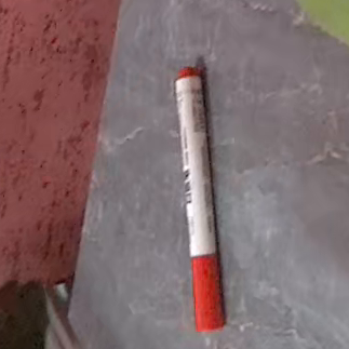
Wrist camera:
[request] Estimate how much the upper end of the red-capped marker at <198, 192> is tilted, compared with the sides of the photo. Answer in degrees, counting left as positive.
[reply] 5
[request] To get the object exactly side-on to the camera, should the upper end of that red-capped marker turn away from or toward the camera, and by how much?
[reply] turn it toward the camera by 5°
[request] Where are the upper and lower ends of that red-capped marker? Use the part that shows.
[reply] <187, 67> and <210, 331>
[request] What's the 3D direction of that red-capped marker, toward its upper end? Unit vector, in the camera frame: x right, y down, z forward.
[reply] x=-0.10, y=-0.99, z=0.10
